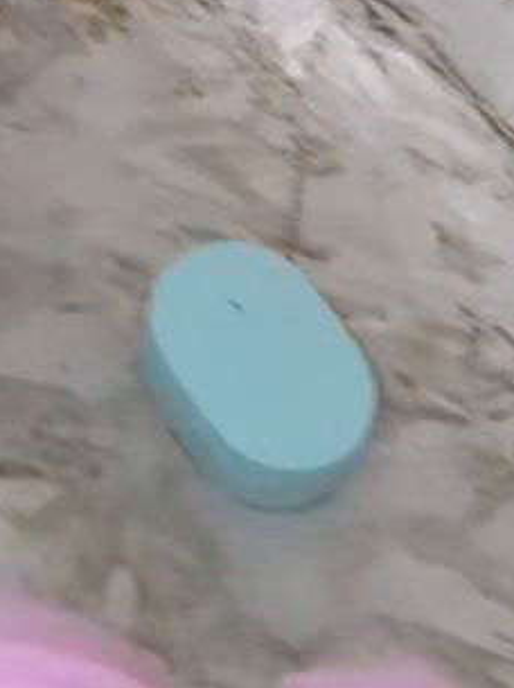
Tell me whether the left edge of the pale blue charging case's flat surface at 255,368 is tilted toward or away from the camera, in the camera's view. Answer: Toward.
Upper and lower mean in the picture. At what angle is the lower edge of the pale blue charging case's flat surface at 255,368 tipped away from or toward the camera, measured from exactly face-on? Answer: Toward by 29 degrees.
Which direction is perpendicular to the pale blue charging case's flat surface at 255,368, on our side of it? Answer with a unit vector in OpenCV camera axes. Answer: x=0.20, y=-0.49, z=-0.85
